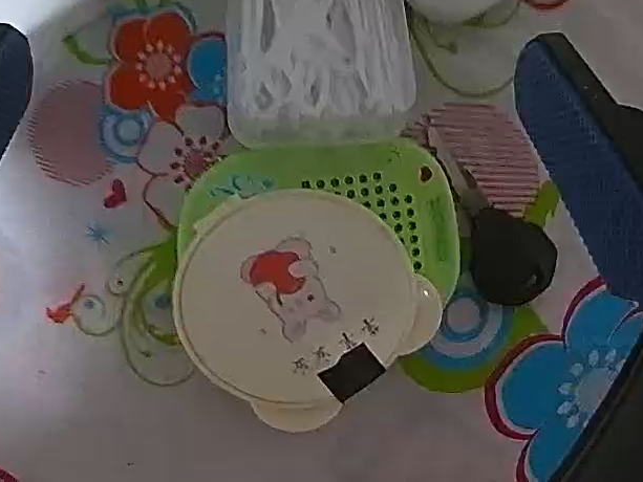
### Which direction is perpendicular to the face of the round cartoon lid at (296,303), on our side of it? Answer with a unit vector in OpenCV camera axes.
(0.15, -0.01, -0.99)

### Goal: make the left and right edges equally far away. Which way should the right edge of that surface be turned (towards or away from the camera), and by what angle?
turn it towards the camera by 7 deg

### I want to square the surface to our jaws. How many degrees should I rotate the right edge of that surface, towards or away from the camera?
turn it towards the camera by 3 deg

